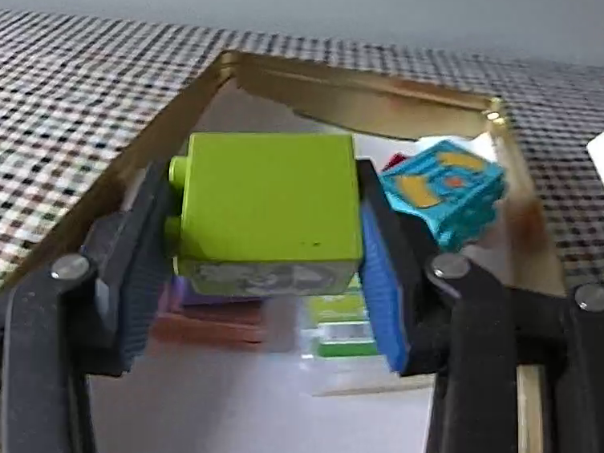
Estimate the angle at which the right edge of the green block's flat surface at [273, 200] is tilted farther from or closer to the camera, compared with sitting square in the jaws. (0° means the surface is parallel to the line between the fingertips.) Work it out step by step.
Normal (right, down, forward): [0.06, -0.31, -0.95]
Line between the fingertips: [1.00, -0.01, 0.10]
Result: Closer by 1°.
